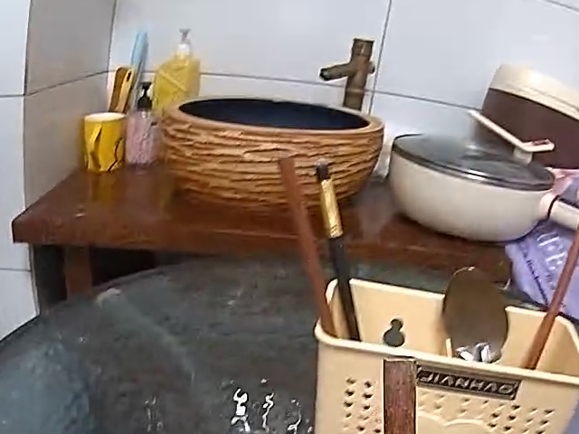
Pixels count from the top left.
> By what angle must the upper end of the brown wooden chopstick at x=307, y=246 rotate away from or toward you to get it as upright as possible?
turn it toward me by 2°
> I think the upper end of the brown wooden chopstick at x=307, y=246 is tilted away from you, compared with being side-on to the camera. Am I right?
nope
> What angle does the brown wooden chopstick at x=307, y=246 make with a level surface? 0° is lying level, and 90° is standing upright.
70°
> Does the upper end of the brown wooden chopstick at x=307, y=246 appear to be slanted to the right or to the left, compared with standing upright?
left
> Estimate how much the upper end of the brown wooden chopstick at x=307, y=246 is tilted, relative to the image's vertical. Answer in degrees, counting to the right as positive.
-14
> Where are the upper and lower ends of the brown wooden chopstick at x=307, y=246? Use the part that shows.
x=285, y=155 and x=331, y=337
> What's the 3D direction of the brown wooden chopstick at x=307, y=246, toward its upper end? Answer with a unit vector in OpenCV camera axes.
x=-0.24, y=-0.93, z=-0.26
